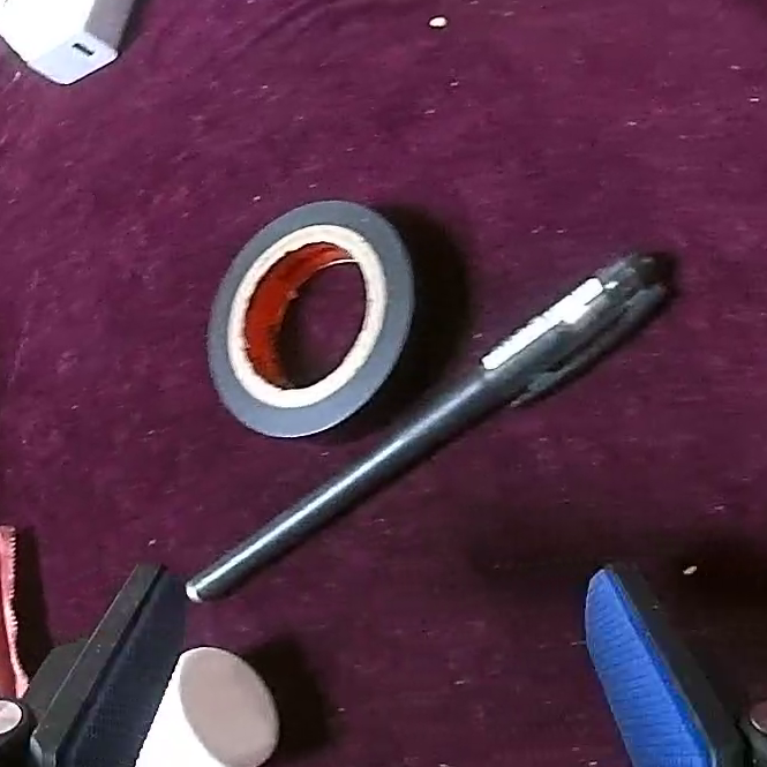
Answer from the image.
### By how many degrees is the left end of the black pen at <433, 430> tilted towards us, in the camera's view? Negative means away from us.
-22

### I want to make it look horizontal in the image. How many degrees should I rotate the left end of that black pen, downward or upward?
Turn it up by 35°

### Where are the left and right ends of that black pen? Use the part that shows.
<187, 596> and <673, 257>

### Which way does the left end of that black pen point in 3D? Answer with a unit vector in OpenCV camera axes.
(-0.76, 0.57, 0.33)

